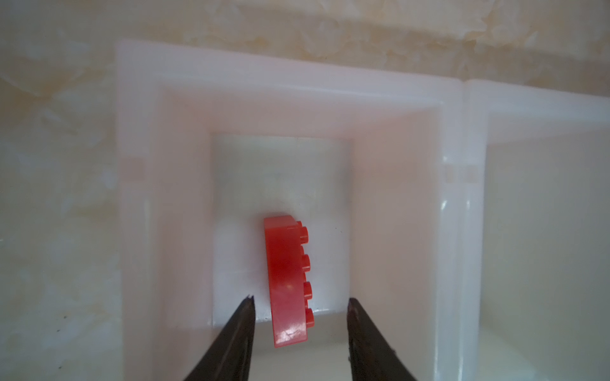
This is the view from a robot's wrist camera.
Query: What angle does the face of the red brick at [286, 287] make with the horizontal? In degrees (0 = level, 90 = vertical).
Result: 1°
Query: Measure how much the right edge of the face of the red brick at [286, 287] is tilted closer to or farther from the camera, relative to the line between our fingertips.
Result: farther by 9°
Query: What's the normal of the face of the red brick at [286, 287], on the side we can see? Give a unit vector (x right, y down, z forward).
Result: (0.19, 0.06, -0.98)
